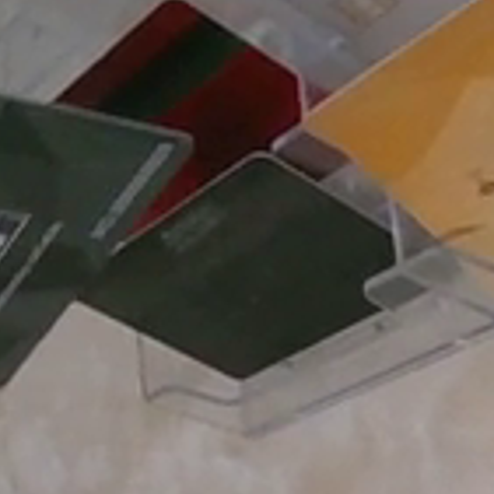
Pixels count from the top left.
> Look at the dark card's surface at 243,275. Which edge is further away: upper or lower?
lower
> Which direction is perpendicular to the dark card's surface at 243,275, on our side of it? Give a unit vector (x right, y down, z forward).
[-0.14, 0.83, -0.55]
